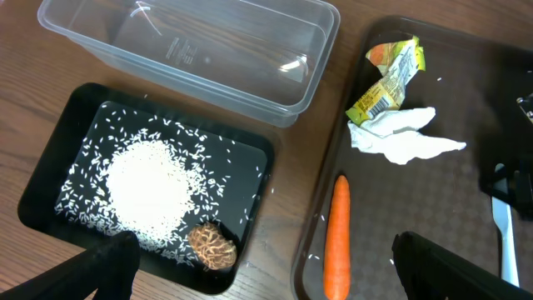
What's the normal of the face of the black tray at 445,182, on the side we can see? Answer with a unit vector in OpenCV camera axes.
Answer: [-0.04, -0.19, -0.98]
